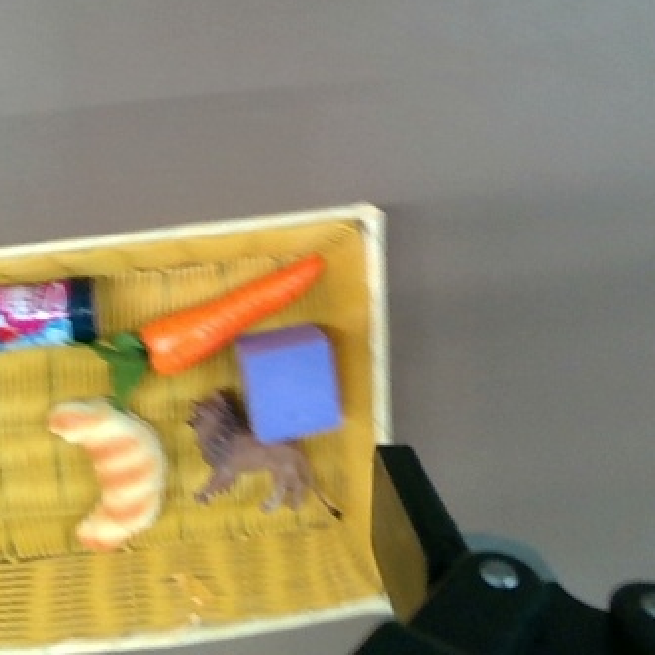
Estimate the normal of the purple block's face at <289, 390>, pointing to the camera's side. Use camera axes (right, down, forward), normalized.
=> [0.14, 0.20, -0.97]
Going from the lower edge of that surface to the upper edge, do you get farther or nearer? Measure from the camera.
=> nearer
